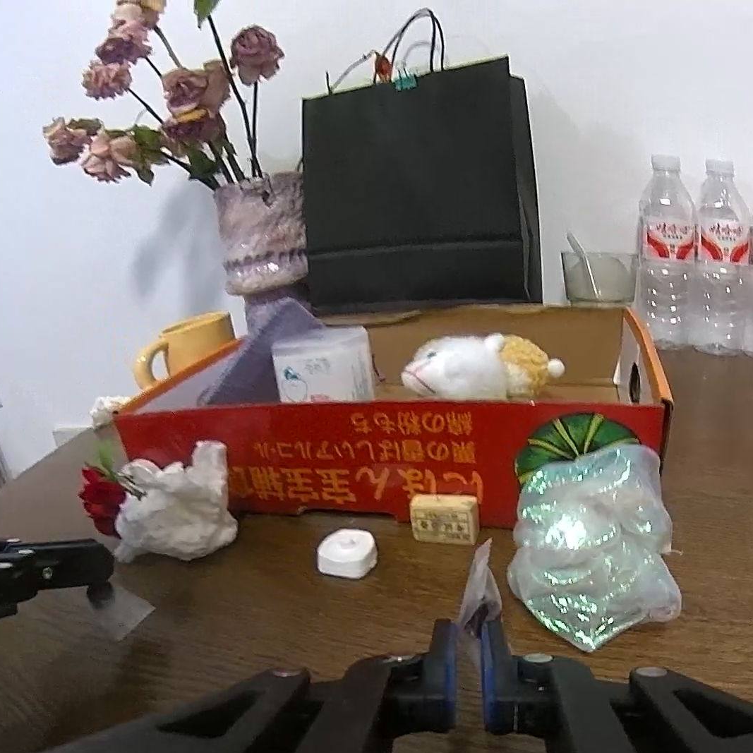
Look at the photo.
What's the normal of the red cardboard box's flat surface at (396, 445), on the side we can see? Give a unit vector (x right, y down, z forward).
x=-0.34, y=0.35, z=-0.87
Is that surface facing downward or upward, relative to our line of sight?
Down
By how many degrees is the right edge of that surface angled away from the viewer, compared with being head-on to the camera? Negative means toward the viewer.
-20
